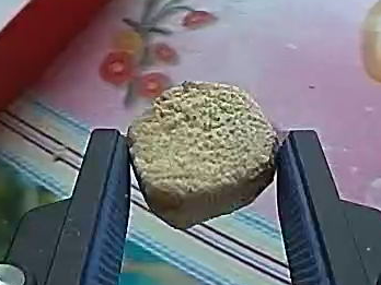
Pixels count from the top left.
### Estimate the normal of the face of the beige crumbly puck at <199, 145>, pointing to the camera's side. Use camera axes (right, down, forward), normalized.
[-0.03, -0.50, -0.86]

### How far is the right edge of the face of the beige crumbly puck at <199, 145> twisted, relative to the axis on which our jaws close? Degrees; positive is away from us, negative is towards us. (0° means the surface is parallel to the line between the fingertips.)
-2

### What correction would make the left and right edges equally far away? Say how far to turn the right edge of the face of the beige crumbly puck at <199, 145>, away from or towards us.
turn it 1 deg away from us

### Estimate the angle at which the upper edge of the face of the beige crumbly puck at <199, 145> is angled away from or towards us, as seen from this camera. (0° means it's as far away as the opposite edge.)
30 deg away from us

